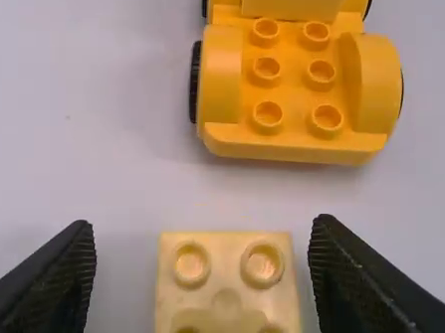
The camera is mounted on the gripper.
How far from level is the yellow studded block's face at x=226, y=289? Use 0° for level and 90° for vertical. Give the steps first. Normal (right, down, forward): (0.10, -0.44, -0.89)
Up: (0.05, -0.40, -0.91)
Result: 4 degrees.
